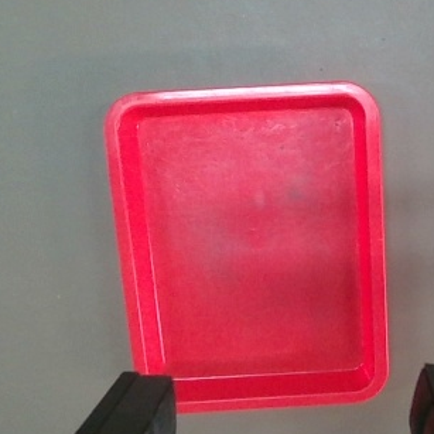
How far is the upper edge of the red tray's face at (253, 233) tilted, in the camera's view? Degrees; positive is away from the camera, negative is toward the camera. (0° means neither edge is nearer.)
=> -13
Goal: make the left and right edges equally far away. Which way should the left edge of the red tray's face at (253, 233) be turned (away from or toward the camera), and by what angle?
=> Turn it 7 deg toward the camera.
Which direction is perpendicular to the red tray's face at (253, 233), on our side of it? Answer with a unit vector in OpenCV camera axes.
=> x=-0.18, y=0.20, z=-0.96
